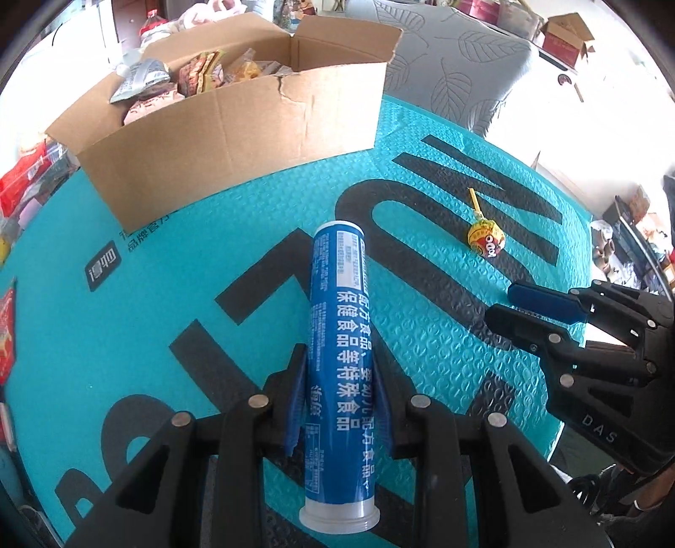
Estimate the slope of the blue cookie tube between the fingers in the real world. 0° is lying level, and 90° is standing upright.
1°.
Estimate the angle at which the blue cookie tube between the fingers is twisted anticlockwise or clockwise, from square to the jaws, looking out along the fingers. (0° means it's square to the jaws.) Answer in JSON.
{"direction": "clockwise", "degrees": 1}
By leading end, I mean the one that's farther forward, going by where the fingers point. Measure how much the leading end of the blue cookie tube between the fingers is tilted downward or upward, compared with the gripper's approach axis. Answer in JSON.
{"direction": "up", "degrees": 46}
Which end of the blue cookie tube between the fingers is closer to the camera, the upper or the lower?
Lower.
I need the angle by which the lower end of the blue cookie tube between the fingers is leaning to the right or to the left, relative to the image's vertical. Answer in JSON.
{"direction": "left", "degrees": 1}
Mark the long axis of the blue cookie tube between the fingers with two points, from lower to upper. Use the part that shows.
<337, 534> and <341, 221>
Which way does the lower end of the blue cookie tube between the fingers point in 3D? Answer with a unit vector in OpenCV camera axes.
[-0.01, 0.85, -0.52]
